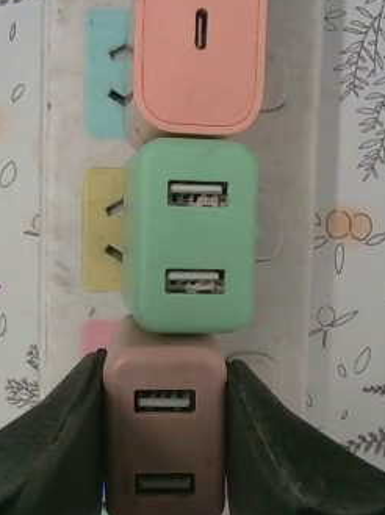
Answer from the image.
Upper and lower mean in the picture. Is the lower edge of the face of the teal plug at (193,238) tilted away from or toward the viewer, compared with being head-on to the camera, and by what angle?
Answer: 2° toward.
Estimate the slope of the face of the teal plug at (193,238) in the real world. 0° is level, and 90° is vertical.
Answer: 3°.
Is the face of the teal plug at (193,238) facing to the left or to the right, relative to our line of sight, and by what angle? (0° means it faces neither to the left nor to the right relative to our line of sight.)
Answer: 7° right.
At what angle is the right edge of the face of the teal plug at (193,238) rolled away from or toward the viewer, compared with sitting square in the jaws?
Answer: 6° away.
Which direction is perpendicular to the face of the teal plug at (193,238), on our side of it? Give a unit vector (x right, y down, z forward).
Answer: [0.13, 0.00, -0.99]
